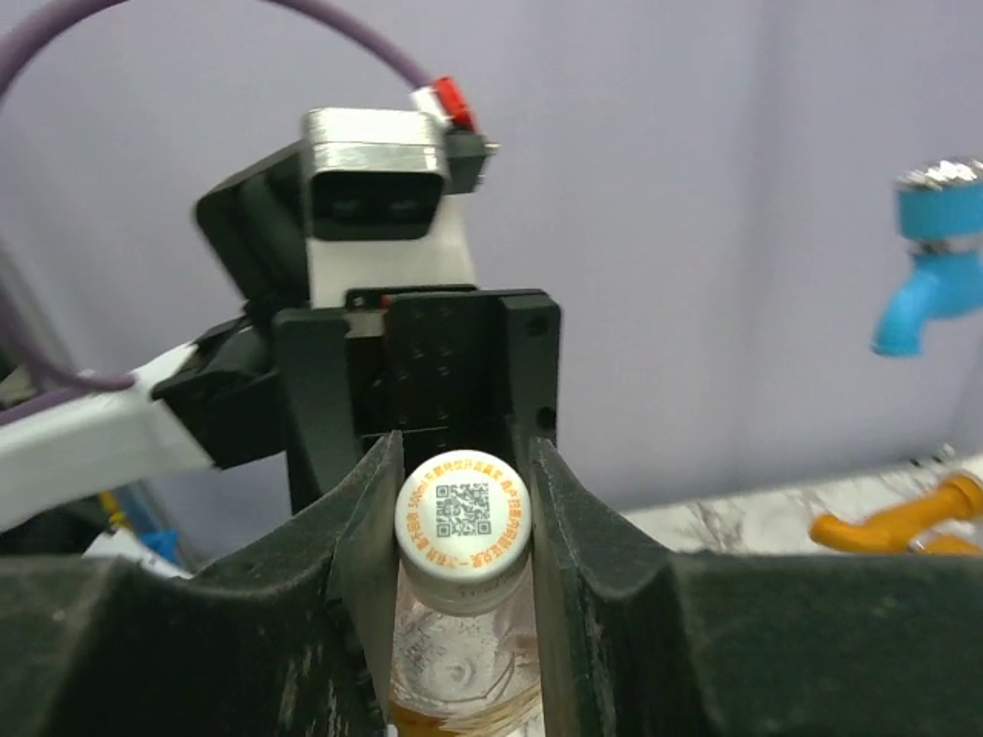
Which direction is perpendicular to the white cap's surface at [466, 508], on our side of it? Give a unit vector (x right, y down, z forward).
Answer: [0.01, -0.62, -0.79]
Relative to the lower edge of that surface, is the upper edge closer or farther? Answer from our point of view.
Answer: Farther
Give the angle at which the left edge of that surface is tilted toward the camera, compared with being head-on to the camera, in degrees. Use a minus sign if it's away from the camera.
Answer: -2
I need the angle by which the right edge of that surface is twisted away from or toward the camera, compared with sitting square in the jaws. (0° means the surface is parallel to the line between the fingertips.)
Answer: 2 degrees away
